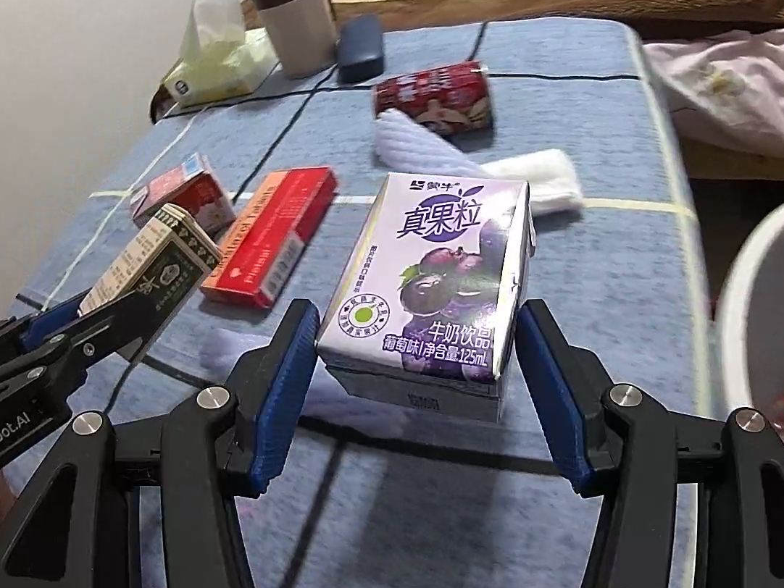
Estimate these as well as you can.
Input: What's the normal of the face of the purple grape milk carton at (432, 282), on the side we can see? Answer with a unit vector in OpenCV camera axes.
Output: [-0.22, -0.54, -0.81]
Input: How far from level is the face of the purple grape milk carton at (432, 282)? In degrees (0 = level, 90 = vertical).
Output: 4°.
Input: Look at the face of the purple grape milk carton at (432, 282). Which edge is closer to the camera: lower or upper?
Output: Lower.
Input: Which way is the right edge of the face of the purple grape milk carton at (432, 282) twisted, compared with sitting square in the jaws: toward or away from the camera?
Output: Toward.
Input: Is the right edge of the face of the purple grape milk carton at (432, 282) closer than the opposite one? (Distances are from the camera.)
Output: Yes.
